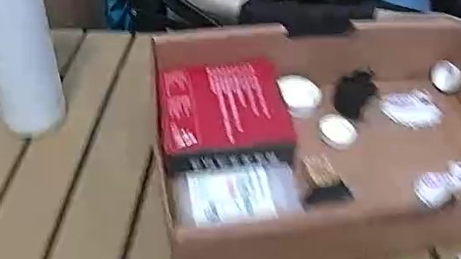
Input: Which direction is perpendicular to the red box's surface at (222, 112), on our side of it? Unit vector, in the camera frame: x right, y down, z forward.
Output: [0.04, -0.72, -0.69]
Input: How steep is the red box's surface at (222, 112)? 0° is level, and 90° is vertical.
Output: 1 degree
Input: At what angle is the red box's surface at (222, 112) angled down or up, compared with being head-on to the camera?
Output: 48 degrees up
